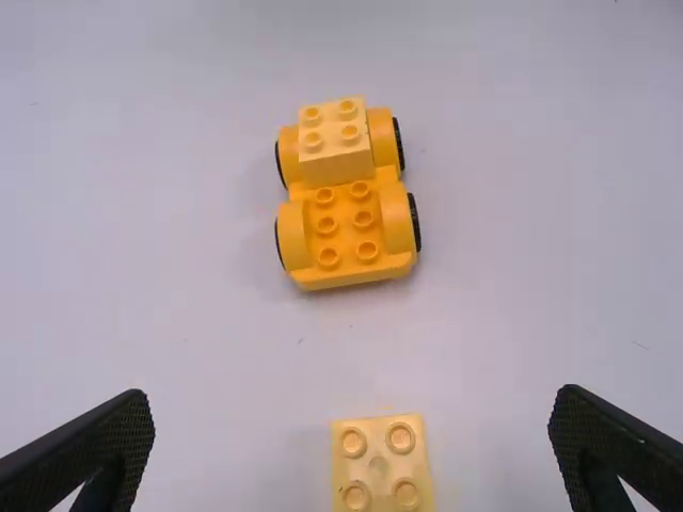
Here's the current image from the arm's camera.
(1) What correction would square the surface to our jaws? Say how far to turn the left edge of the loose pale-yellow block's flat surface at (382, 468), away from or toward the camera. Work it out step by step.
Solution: Normal (right, down, forward): (-0.16, -0.49, -0.86)
Line between the fingertips: (1.00, -0.01, -0.03)
Result: Turn it toward the camera by 8 degrees.
